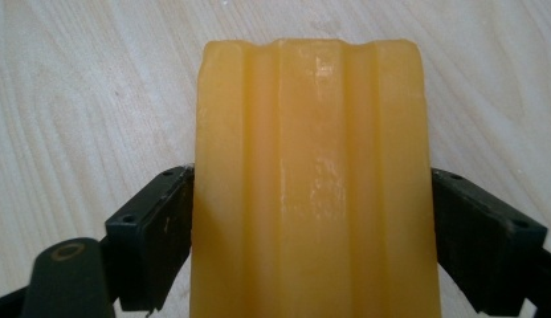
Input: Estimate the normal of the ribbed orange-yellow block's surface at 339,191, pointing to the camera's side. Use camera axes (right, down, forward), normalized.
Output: [0.07, -0.11, -0.99]
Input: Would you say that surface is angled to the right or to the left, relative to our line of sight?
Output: To the right.
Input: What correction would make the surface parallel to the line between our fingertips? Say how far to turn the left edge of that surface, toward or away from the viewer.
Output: Turn it 4° away from the viewer.
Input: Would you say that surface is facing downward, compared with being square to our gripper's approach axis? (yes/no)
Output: No.
